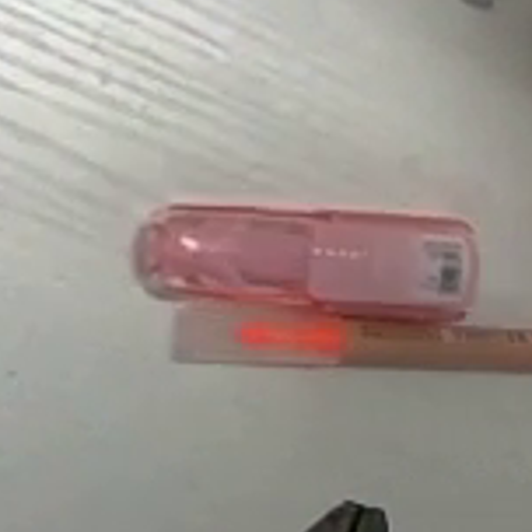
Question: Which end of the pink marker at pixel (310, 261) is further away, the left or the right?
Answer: right

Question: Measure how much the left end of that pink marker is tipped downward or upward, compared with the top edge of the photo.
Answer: up by 4°

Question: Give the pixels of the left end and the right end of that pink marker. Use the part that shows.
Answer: (137, 250) and (477, 272)

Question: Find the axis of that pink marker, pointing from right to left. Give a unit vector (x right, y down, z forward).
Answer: (-0.94, -0.05, -0.33)

